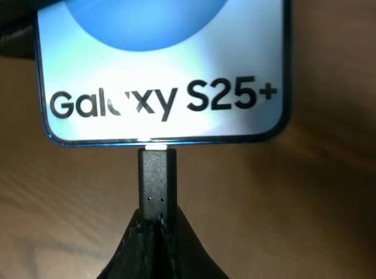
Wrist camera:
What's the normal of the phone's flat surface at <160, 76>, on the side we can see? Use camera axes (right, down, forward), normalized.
x=-0.03, y=0.15, z=-0.99
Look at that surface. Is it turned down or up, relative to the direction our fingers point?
Up.
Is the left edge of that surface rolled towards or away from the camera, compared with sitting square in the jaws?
Away.
